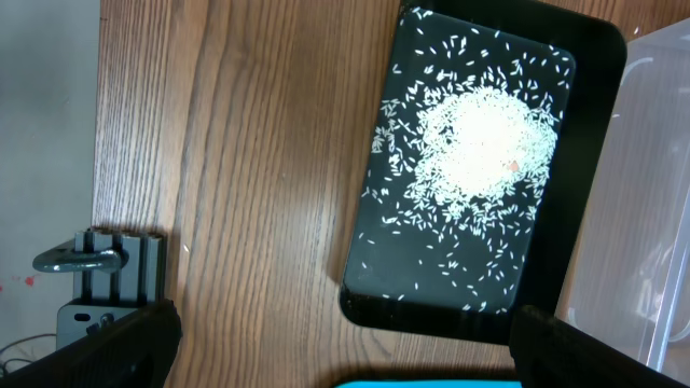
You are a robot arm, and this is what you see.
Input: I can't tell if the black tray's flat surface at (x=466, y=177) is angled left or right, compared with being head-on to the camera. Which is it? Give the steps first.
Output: Normal (right, down, forward): (0.12, 0.13, -0.98)
Result: Right
